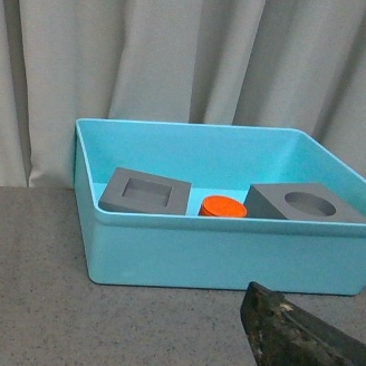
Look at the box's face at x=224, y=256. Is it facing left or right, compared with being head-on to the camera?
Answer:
Right.
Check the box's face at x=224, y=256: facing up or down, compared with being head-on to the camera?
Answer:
Down.
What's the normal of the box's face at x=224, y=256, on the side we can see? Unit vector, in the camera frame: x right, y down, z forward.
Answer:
[0.24, 0.57, -0.79]
